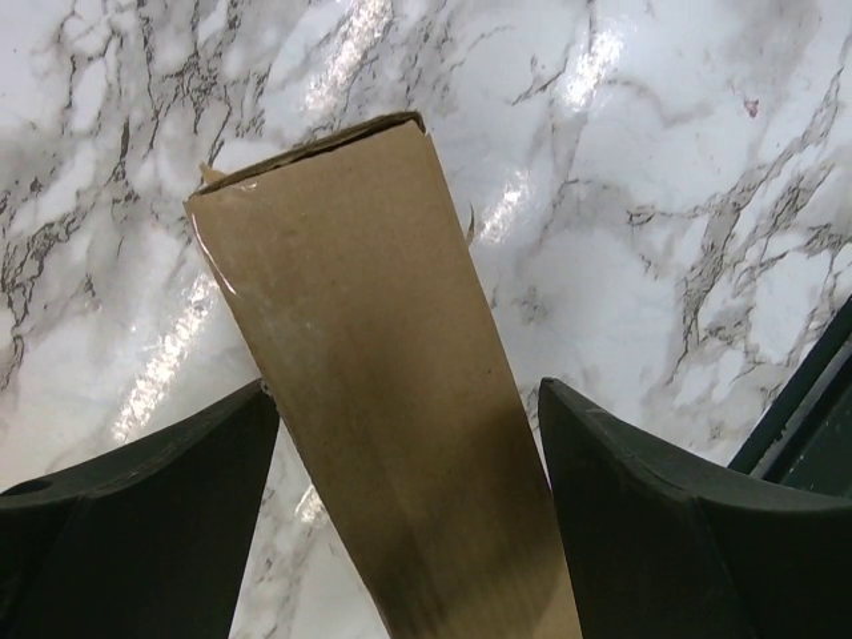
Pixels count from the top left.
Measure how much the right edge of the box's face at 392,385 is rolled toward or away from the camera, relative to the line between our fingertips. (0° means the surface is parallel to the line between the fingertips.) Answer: 20° away.
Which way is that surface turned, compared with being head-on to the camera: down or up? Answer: Down.
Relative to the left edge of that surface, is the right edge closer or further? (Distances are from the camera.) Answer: Further.
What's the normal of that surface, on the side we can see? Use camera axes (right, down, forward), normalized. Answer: (0.33, 0.14, -0.93)
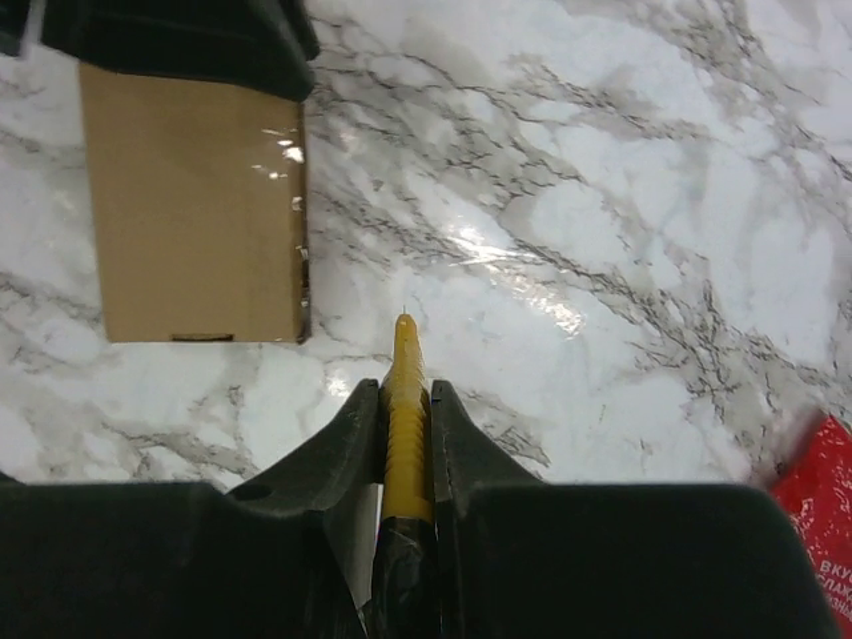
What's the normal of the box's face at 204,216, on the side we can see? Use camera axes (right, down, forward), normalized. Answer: (0.08, 0.19, -0.98)
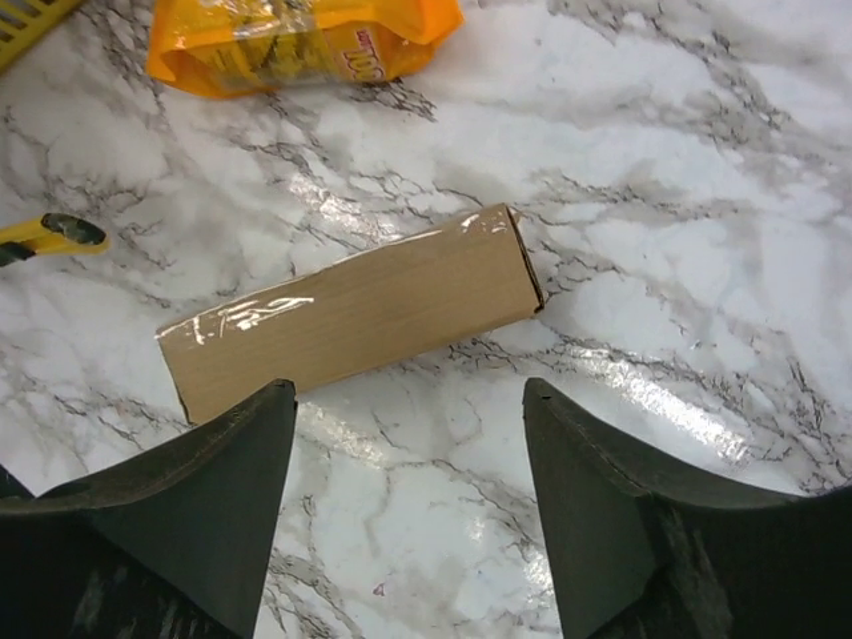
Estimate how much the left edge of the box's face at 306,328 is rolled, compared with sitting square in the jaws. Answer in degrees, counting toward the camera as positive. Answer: -6
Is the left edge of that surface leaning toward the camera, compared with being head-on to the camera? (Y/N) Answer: N
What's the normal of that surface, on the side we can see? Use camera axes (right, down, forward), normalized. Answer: (-0.11, -0.01, -0.99)
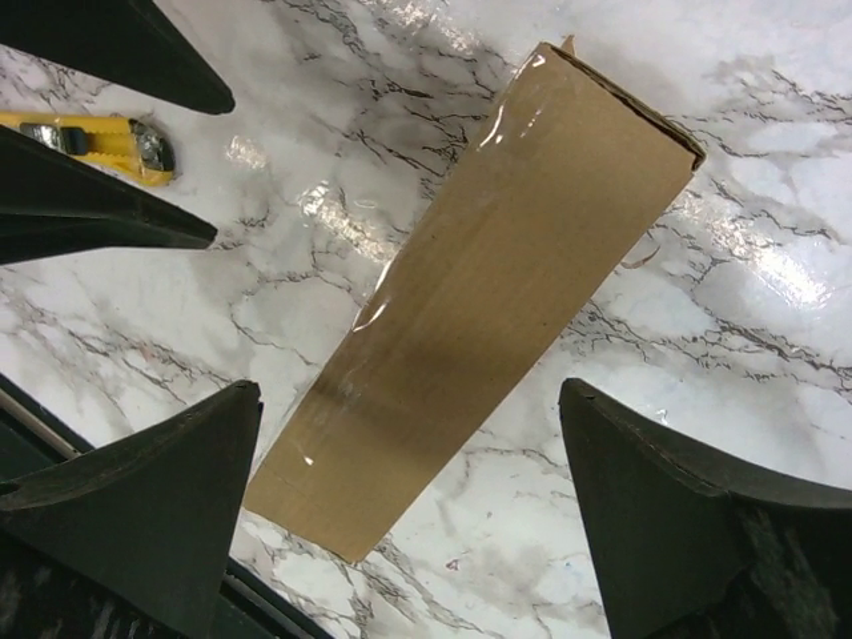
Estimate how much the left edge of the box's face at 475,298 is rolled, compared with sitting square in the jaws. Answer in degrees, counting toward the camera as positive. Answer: -7
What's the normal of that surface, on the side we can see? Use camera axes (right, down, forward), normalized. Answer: (-0.12, 0.36, -0.92)
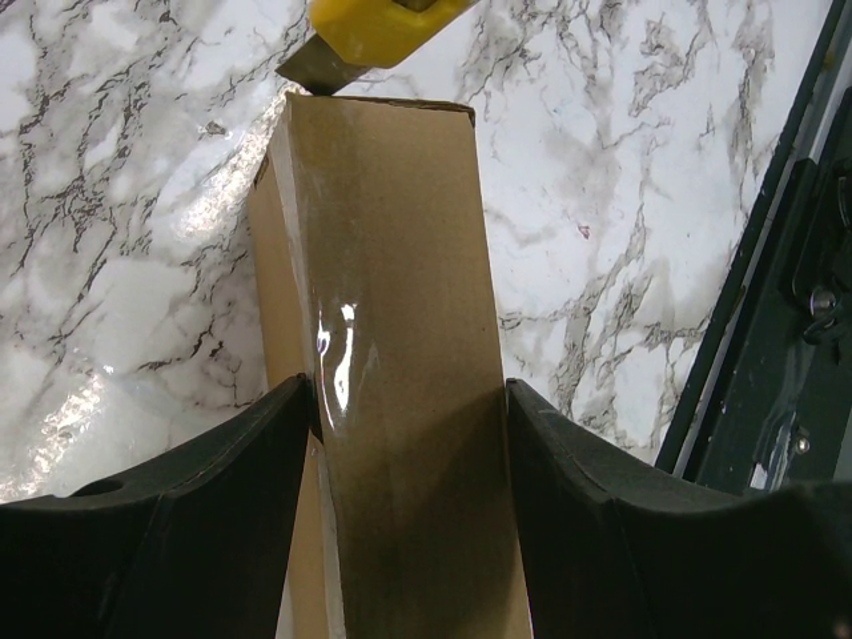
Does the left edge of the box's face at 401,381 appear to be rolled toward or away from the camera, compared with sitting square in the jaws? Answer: Toward.
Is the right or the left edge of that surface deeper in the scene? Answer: Right.
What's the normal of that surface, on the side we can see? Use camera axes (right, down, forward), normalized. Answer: (0.45, -0.09, -0.89)
